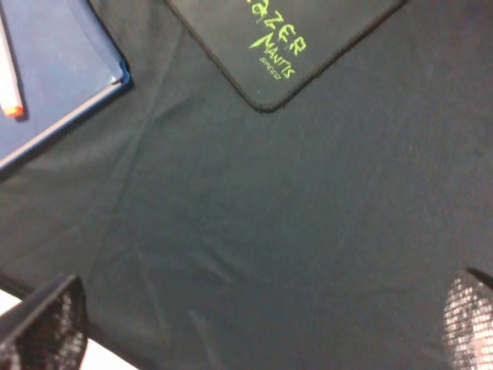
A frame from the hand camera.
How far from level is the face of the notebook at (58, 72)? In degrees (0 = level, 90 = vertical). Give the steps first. Normal (right, down, forward): (-0.11, -0.07, -0.99)
Up: (-0.12, -0.05, -0.99)
Result: 1 degree
